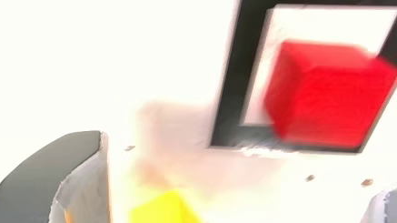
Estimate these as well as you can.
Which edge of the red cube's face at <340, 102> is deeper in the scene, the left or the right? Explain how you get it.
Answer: Normal (right, down, forward): (0.11, 0.47, -0.88)
Result: Right.
